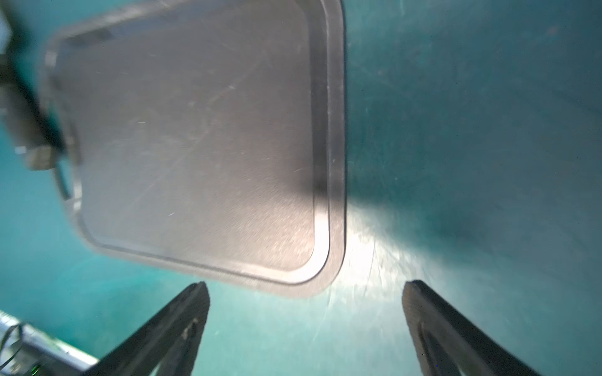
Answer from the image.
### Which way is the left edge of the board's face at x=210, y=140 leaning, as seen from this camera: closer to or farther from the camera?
farther

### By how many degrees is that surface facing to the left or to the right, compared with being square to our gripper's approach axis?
19° left

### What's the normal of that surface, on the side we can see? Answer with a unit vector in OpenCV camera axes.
x=-0.31, y=0.18, z=-0.93

